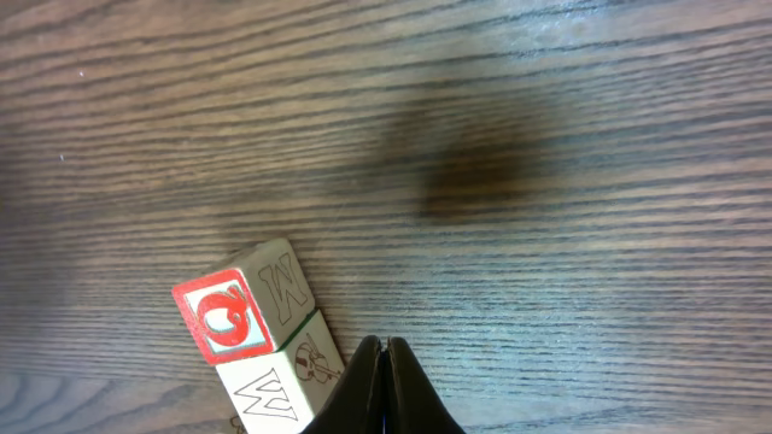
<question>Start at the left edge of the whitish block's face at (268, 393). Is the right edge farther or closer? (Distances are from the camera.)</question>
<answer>closer</answer>
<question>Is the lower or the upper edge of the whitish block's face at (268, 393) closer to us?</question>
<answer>upper</answer>
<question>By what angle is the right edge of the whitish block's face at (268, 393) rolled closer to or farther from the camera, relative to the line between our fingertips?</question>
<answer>14° closer</answer>
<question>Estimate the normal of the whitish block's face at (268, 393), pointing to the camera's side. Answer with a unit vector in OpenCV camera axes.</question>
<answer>(-0.24, 0.26, -0.94)</answer>
